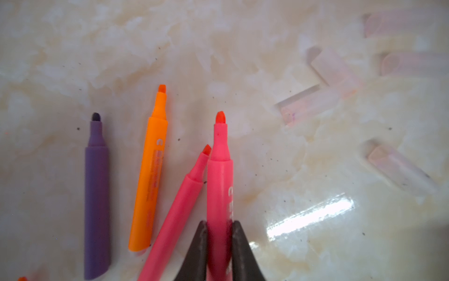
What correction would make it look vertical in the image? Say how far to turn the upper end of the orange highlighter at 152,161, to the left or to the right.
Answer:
turn it left by 9 degrees
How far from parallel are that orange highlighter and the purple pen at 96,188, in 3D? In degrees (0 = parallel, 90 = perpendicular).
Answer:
10 degrees
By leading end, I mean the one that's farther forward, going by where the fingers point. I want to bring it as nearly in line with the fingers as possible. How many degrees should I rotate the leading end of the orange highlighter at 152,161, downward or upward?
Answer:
turn it down by 60 degrees
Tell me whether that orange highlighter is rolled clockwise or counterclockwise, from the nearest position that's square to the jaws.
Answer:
CW
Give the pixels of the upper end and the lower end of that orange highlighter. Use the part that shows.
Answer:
163,84 and 138,251
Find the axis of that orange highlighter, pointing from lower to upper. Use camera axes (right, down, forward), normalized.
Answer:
[0.13, -0.99, 0.06]
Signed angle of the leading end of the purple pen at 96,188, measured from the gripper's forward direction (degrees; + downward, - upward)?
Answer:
-60
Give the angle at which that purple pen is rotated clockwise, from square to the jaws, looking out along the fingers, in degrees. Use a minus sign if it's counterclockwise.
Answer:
-3
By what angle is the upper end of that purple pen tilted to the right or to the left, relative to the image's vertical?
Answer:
0 degrees
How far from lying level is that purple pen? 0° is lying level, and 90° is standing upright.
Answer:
0 degrees
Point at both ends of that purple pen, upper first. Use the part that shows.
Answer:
96,112 and 96,277
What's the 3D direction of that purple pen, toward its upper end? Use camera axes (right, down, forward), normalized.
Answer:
[-0.04, -1.00, 0.05]
